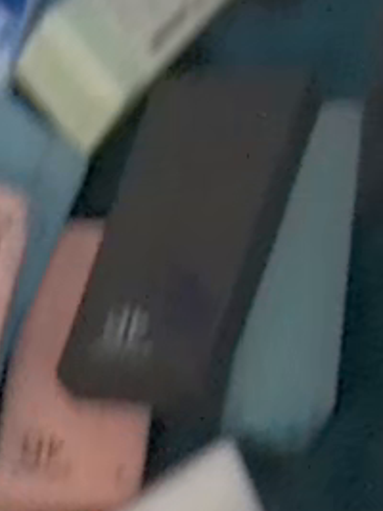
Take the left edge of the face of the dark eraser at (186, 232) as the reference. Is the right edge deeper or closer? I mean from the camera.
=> closer
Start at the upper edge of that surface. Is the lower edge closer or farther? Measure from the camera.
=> closer
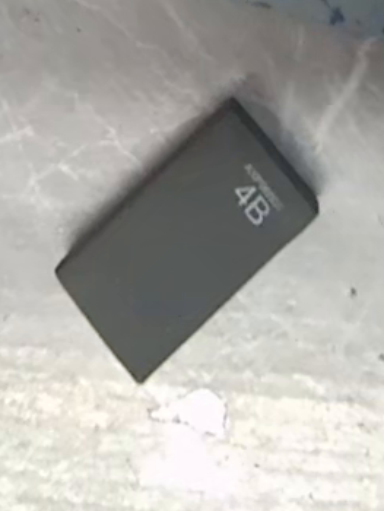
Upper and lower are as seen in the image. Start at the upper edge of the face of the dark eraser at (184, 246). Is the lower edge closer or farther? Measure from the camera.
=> farther
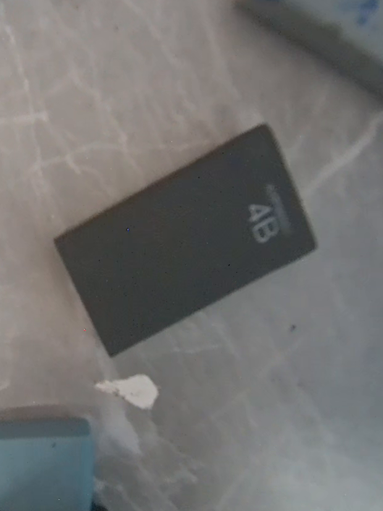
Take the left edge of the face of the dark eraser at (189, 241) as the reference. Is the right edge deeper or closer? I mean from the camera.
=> deeper
